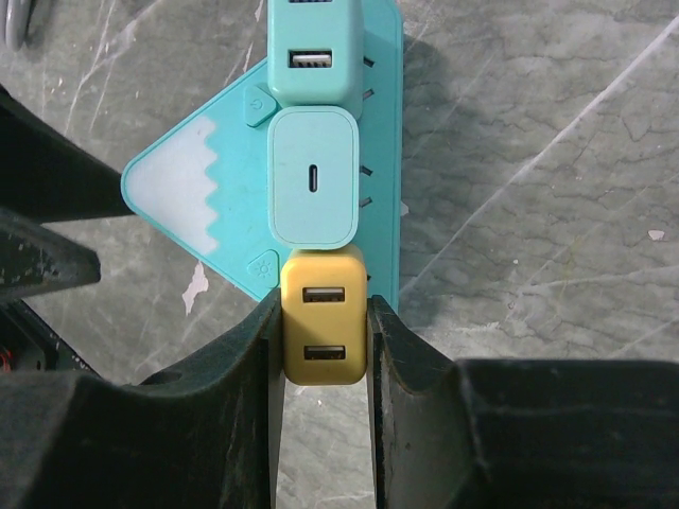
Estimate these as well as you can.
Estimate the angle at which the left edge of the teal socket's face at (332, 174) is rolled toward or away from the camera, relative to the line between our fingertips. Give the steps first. Normal (right, down, forward): [-0.07, 0.11, -0.99]
Line between the fingertips: [1.00, 0.01, -0.02]
Result: 3° away
